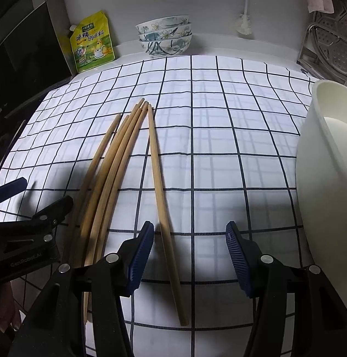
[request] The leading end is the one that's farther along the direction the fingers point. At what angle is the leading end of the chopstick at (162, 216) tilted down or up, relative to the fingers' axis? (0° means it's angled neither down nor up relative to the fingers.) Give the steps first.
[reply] Ends: upper (150, 104); lower (185, 325)
Axis, lower to upper (right, down, forward): [-0.16, -0.84, 0.51]
Fingers: [0.09, -0.21, 0.97]
Result: 48 deg up
